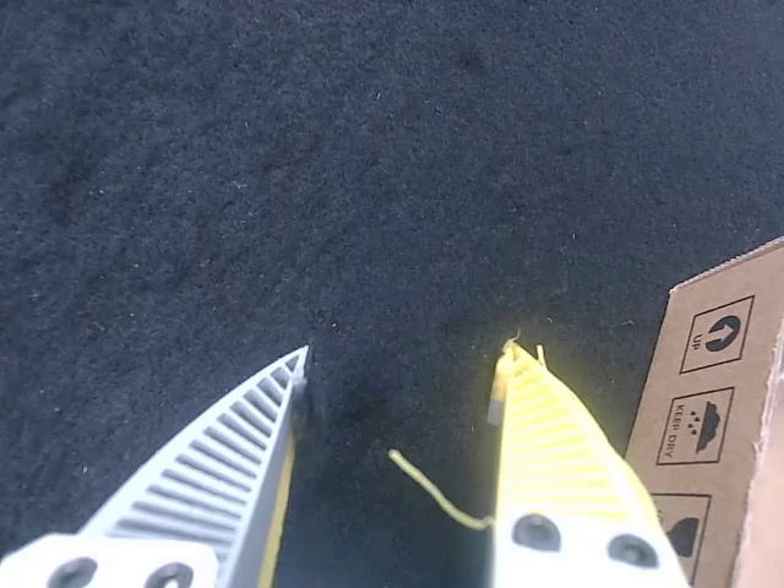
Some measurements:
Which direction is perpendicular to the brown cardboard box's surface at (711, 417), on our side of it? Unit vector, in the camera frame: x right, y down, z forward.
x=-0.88, y=-0.47, z=-0.07
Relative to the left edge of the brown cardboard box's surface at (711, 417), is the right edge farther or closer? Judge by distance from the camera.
Closer
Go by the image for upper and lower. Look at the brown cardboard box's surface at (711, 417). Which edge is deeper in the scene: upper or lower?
The upper edge
